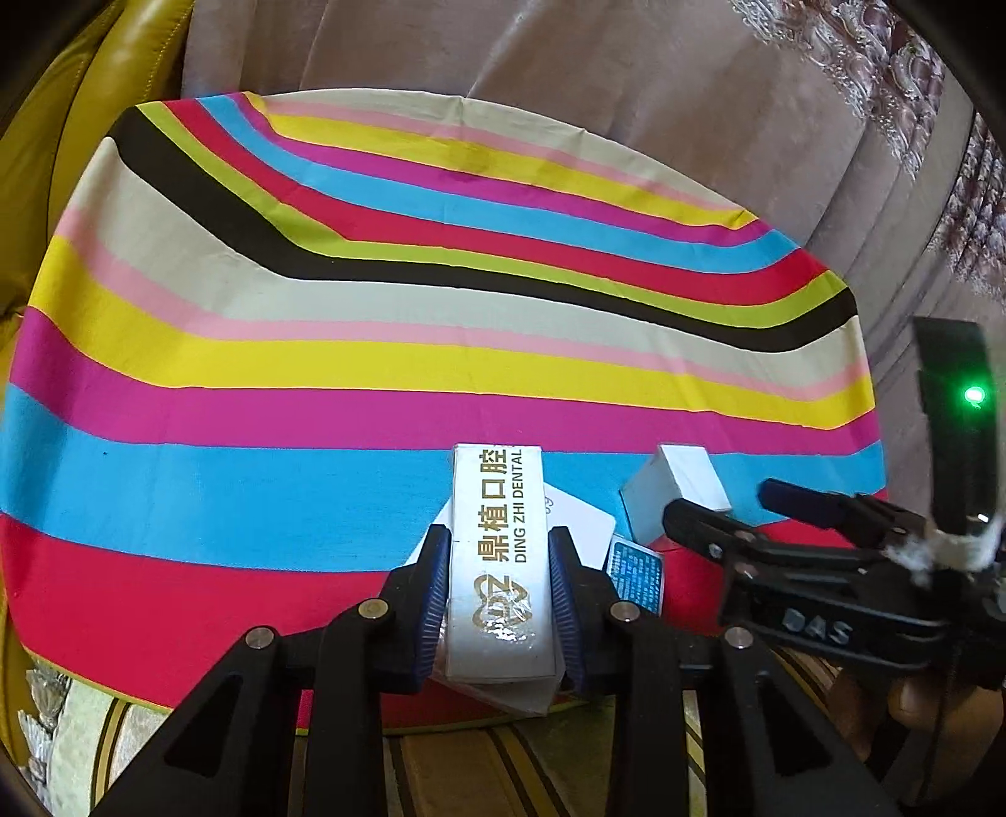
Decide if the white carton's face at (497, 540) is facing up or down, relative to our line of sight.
Up
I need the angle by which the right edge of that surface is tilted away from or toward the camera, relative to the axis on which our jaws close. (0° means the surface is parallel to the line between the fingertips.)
Away from the camera by 2°
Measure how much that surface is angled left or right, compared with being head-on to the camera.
Right by 3°
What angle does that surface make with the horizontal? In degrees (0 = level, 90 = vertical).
12°
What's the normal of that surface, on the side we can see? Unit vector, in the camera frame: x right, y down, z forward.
(0.06, -0.67, -0.74)
